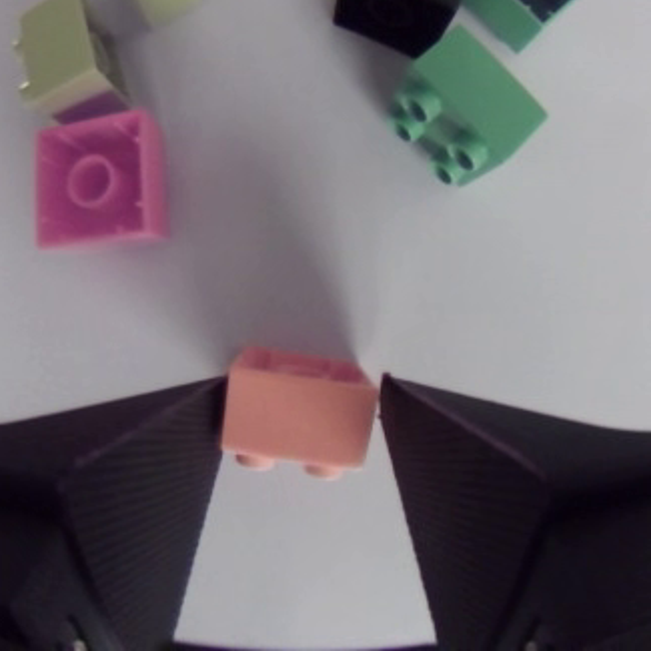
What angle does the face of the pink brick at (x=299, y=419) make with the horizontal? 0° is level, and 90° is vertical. 1°
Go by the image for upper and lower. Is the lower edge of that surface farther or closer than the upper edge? Farther
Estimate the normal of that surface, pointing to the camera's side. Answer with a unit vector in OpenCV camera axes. [0.04, 0.10, -0.99]
